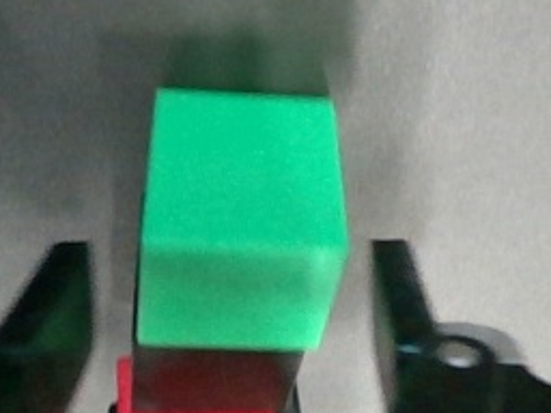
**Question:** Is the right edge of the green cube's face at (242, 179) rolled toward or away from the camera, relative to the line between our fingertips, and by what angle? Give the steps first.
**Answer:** Normal (right, down, forward): (0.11, -0.63, -0.77)
Line between the fingertips: (1.00, -0.02, -0.02)
Result: 8 degrees away

